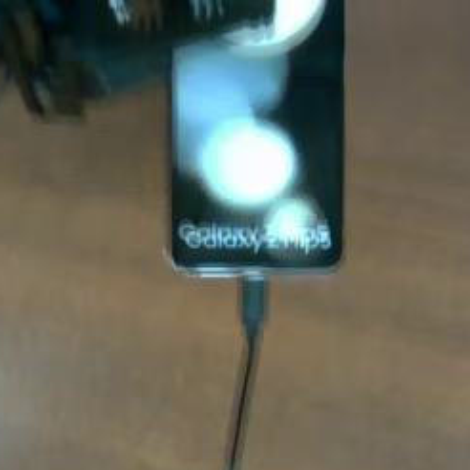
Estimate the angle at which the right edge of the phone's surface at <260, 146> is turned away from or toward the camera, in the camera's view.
14° away
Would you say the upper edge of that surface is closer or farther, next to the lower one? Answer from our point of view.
farther
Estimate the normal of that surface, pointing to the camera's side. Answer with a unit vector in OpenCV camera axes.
(0.21, -0.12, -0.97)
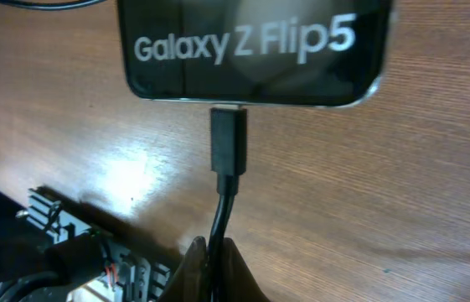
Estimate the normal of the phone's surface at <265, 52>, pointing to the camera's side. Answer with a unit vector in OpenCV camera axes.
(-0.40, 0.26, -0.88)
